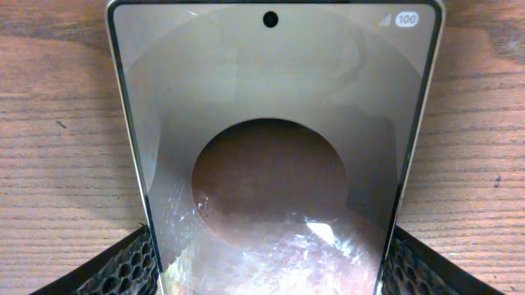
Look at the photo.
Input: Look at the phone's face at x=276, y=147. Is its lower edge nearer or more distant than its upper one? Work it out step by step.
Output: Normal (right, down, forward): x=-0.02, y=0.39, z=-0.92
Result: more distant
